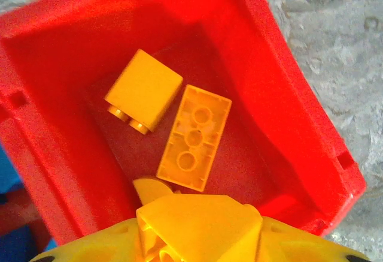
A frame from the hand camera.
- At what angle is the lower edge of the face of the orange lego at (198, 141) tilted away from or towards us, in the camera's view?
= Towards by 4°.
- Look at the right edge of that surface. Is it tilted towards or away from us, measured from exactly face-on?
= Away.
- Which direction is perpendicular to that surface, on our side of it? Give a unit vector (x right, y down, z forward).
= [0.12, -0.11, -0.99]
